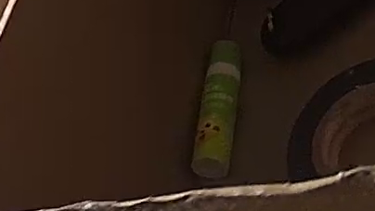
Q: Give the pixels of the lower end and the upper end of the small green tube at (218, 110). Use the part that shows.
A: (207, 179) and (228, 40)
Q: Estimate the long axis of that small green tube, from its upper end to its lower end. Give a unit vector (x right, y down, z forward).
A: x=-0.15, y=0.80, z=-0.59
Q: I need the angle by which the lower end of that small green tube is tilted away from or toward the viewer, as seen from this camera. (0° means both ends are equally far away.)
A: 36 deg toward the viewer
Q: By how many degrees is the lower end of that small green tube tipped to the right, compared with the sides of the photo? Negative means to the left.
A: -8
